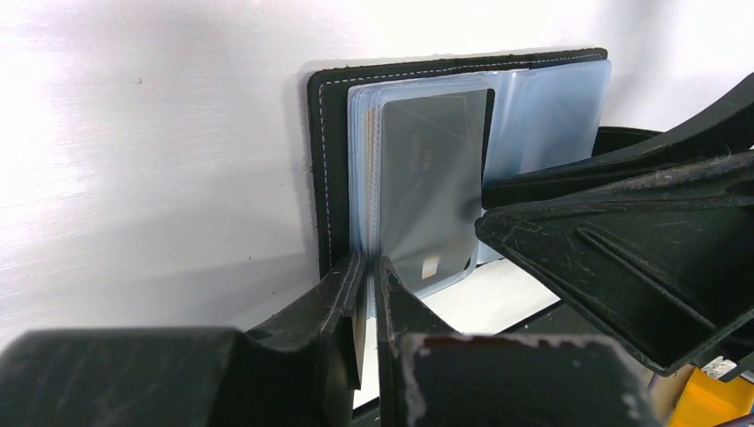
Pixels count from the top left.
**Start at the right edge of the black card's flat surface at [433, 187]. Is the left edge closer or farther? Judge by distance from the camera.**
Closer.

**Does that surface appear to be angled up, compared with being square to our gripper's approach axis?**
Yes.

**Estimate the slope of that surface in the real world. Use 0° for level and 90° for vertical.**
2°.

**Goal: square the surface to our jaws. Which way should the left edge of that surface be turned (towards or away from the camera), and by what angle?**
Turn it 33° away from the camera.

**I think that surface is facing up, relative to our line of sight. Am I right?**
No.

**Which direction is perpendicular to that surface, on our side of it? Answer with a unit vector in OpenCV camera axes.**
x=0.53, y=0.36, z=-0.77

